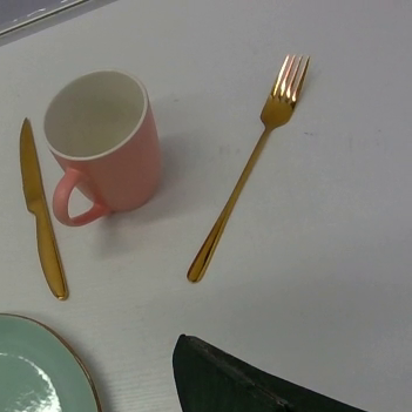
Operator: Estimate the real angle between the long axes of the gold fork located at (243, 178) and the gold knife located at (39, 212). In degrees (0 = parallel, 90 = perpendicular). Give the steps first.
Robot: Ends: upper (304, 56); lower (191, 282)
Axis, lower to upper (right, down, forward): [0.39, -0.83, 0.41]
Other ends: upper (20, 120); lower (58, 300)
Other axis, lower to upper: [-0.34, -0.80, 0.49]
Result: 43°
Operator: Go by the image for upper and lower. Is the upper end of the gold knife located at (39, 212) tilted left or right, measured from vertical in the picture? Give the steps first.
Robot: Ends: upper (20, 120); lower (58, 300)
Result: left
